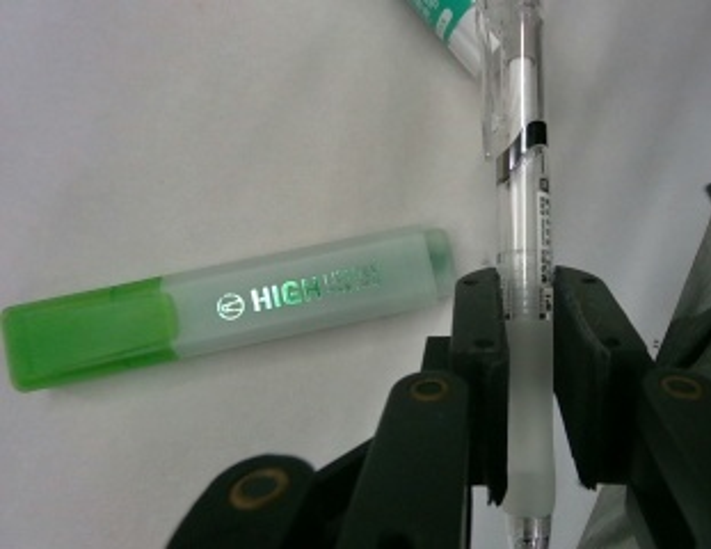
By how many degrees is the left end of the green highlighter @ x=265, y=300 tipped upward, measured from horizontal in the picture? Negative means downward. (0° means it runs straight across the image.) -12
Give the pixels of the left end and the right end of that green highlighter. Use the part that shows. x=5, y=357 and x=452, y=259
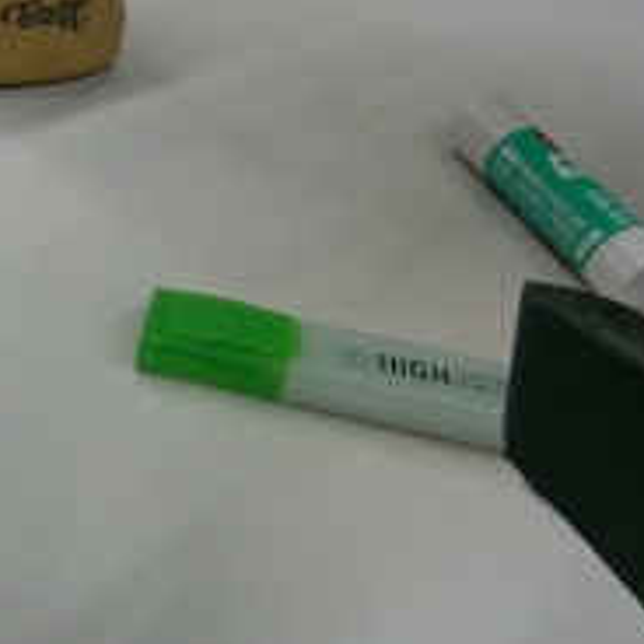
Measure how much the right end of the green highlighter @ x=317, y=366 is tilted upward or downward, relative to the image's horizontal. 13 degrees downward.
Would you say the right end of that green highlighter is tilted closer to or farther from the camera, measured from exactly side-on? Farther from the camera.
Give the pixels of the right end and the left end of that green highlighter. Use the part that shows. x=509, y=412 and x=143, y=325
